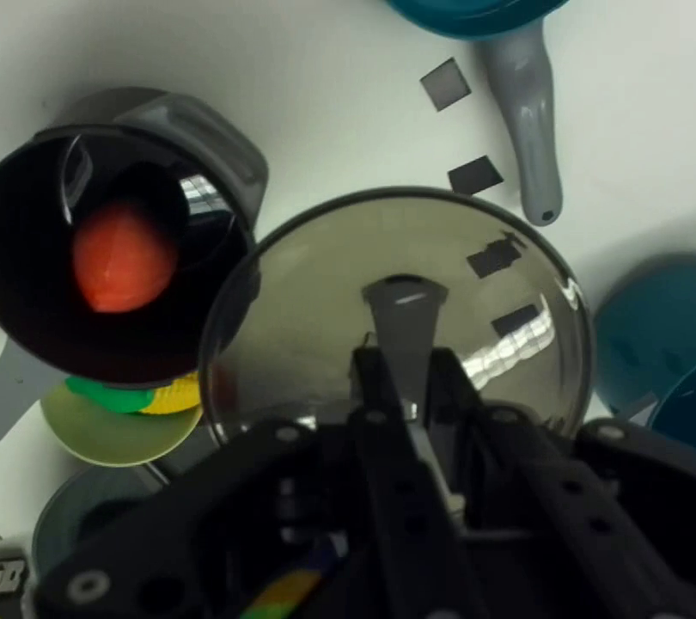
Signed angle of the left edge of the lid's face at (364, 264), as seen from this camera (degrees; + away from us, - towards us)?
-5
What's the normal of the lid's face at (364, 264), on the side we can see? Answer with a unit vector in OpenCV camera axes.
[0.06, 0.16, -0.98]
